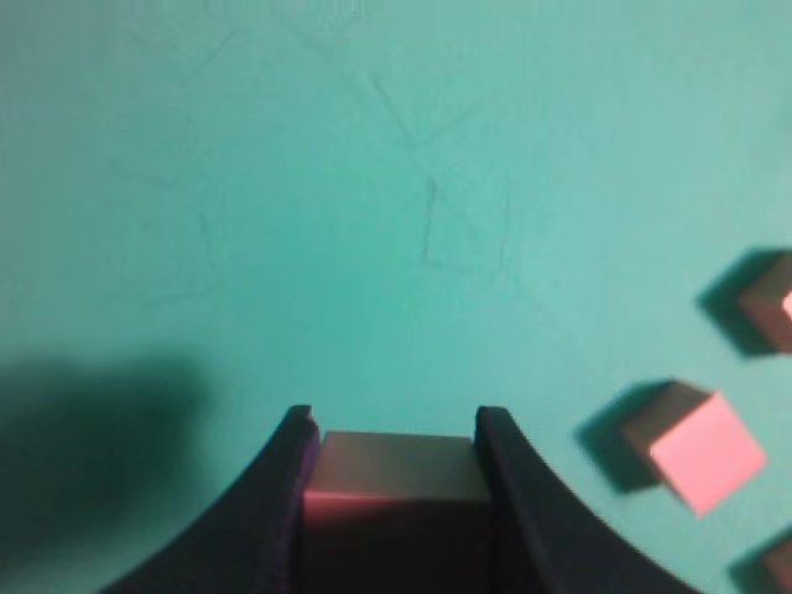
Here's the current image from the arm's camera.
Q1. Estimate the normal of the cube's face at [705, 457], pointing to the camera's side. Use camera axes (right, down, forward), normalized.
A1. (0.00, 0.01, -1.00)

